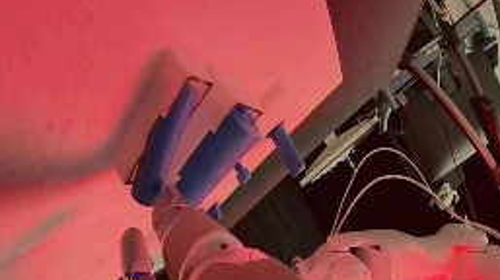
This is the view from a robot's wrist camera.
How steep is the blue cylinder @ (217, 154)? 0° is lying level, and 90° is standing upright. 3°
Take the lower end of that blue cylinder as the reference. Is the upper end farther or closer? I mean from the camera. closer
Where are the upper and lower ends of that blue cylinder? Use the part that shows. (255, 115) and (181, 193)
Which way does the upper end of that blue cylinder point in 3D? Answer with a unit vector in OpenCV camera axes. [0.77, -0.61, -0.18]
